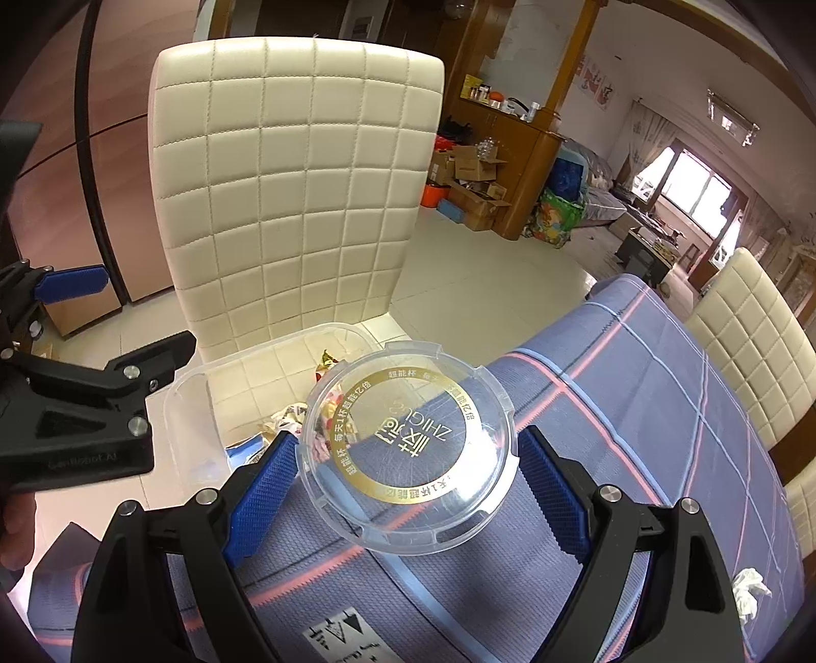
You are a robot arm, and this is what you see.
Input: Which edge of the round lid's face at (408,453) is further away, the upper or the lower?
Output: the upper edge
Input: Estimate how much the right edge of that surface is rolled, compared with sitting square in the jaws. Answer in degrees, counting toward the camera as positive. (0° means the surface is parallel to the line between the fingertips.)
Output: 2
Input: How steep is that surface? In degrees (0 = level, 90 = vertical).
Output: 15°
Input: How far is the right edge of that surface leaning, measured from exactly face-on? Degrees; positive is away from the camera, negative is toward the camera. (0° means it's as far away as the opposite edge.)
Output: -1
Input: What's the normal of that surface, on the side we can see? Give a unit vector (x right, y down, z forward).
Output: (-0.02, -0.63, -0.77)
